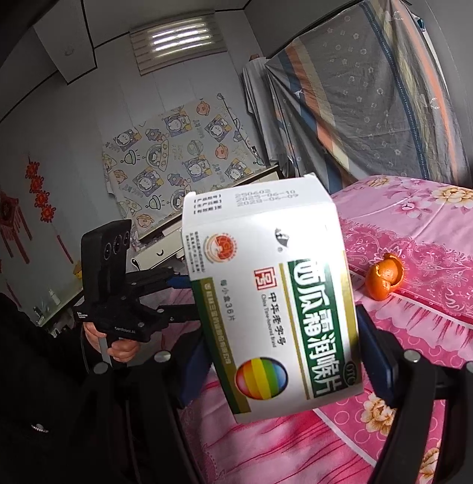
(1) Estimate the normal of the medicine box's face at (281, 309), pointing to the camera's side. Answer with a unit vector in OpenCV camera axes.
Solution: (-0.05, -0.07, -1.00)
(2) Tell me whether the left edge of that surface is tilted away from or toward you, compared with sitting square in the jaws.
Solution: toward
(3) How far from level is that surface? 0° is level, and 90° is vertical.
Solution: 64 degrees
